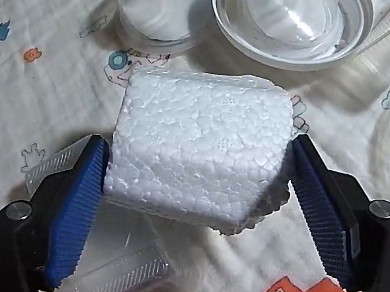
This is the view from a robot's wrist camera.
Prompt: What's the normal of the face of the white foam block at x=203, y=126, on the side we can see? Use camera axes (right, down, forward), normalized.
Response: x=0.06, y=-0.40, z=-0.92

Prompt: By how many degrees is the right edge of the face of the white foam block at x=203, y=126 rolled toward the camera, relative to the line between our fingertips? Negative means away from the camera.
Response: -3

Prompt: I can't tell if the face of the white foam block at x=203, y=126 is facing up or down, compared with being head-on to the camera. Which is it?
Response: up

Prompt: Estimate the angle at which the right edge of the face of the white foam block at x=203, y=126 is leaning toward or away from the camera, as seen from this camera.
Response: away from the camera by 5 degrees

